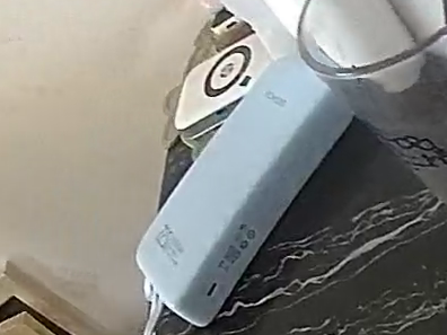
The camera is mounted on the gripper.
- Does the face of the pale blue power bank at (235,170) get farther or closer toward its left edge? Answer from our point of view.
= farther
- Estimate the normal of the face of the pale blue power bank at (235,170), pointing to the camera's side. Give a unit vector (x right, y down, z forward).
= (-0.62, -0.54, -0.57)
